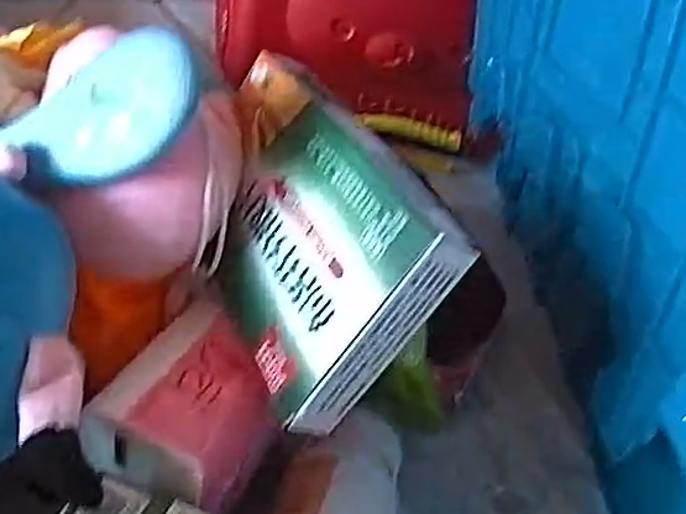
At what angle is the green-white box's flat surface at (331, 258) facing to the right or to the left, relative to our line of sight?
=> to the left by 49 degrees
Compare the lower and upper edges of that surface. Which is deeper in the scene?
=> the upper edge
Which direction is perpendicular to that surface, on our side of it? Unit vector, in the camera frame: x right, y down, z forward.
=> x=-0.71, y=-0.30, z=-0.64
